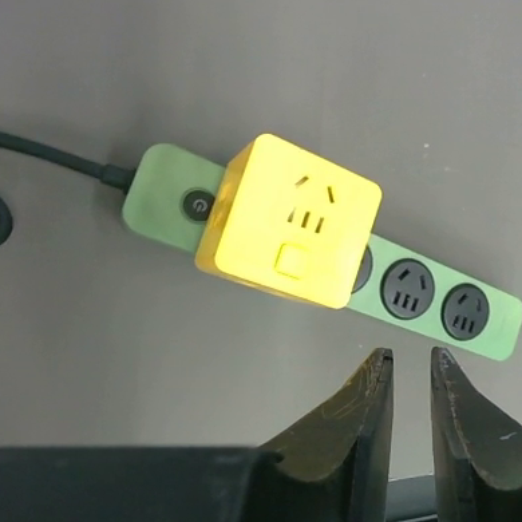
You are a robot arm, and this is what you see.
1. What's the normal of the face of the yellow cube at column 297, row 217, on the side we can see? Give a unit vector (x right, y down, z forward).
x=0.22, y=0.00, z=-0.98
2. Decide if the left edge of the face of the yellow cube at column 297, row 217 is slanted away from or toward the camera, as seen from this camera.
Toward.
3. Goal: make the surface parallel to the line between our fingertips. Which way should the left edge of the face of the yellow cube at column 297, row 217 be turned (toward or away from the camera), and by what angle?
Turn it 29 degrees away from the camera.
